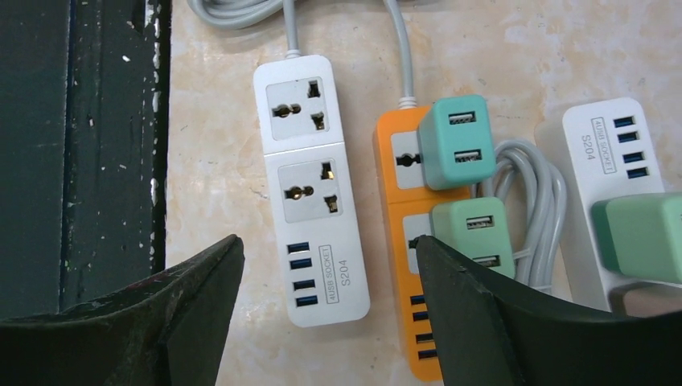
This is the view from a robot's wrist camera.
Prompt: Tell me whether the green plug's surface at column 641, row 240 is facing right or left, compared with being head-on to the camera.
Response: Left

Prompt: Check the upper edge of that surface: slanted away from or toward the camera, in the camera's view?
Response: Toward

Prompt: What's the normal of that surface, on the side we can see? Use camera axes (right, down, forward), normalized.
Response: (-0.99, 0.16, -0.06)

